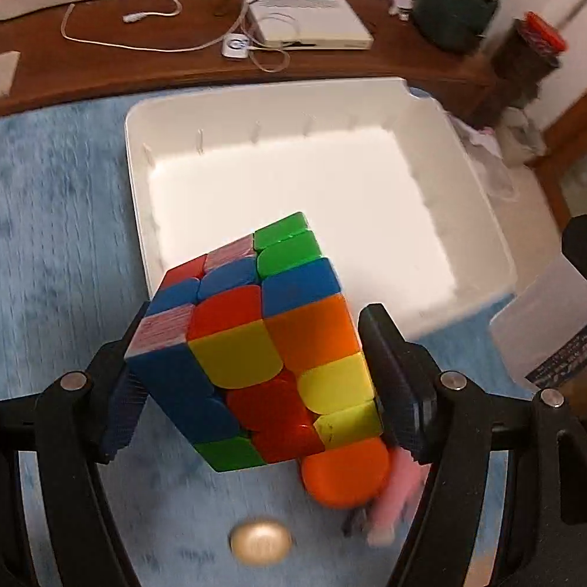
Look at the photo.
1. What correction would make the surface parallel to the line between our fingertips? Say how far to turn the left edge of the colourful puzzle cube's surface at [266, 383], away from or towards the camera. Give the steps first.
Normal (right, down, forward): x=0.02, y=0.44, z=-0.90
Line between the fingertips: x=0.99, y=-0.01, z=0.10
Result: Turn it towards the camera by 5°.
